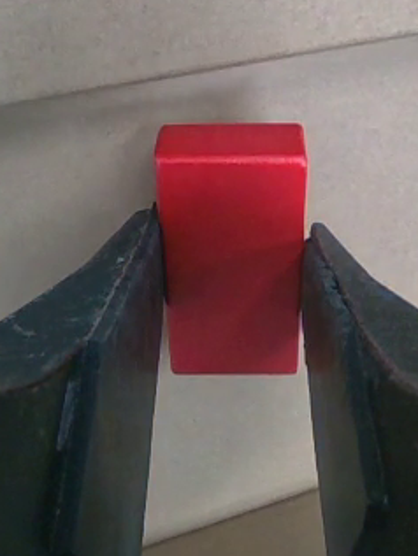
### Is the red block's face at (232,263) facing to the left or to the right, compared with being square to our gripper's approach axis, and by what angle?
1 degree left

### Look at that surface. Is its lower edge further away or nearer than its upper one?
Further away

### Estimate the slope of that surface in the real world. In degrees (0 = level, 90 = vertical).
20 degrees

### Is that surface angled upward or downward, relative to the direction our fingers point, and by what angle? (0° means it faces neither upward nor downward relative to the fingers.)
23 degrees up

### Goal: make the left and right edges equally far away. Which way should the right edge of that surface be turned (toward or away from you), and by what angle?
Turn it 3 degrees away from me

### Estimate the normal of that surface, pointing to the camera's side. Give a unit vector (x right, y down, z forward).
[-0.07, 0.61, -0.79]

